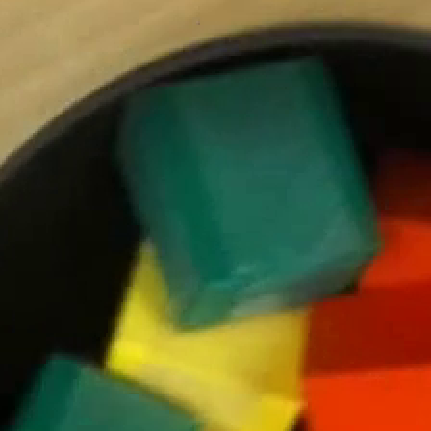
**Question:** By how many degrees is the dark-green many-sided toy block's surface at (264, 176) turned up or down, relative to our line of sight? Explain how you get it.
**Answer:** Normal (right, down, forward): (0.02, -0.28, -0.96)
Result: Up by 18°

